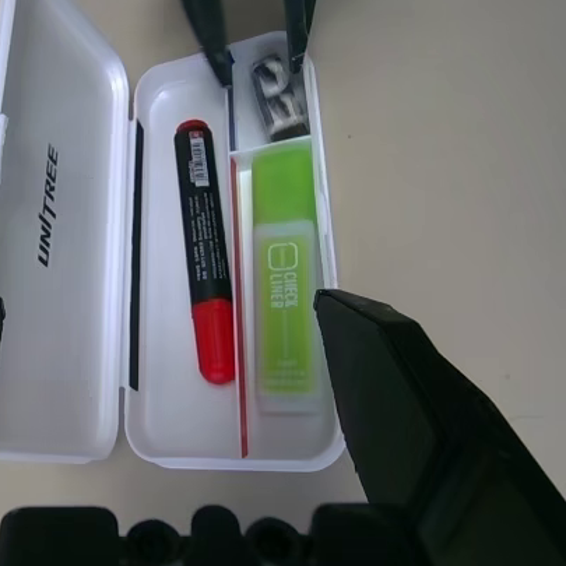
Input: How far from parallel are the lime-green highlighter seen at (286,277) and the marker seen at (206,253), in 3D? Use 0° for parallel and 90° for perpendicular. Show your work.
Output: Ends: lower (287,412); upper (284,141)
Axis, upper to lower (right, down, forward): x=0.01, y=0.95, z=-0.30
Other ends: upper (193,120); lower (218,383)
Other axis, lower to upper: x=-0.13, y=-0.93, z=0.33
Result: 7°
